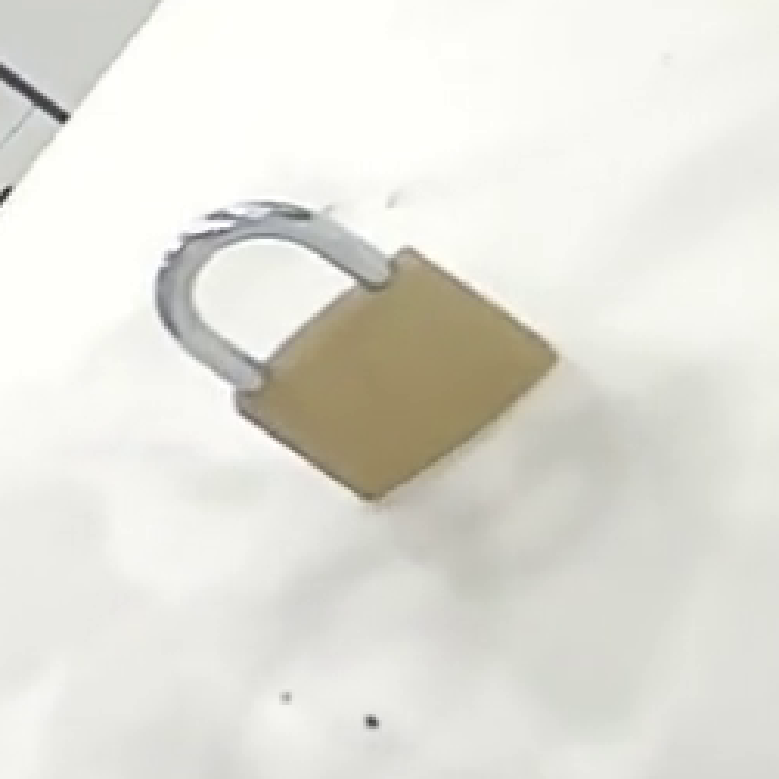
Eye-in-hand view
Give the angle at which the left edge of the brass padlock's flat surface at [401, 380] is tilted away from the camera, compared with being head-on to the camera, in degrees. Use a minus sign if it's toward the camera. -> -7
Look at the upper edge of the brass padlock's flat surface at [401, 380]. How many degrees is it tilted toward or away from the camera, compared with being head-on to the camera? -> 26 degrees toward
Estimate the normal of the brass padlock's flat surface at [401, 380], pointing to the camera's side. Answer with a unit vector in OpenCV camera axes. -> (0.10, 0.44, -0.89)
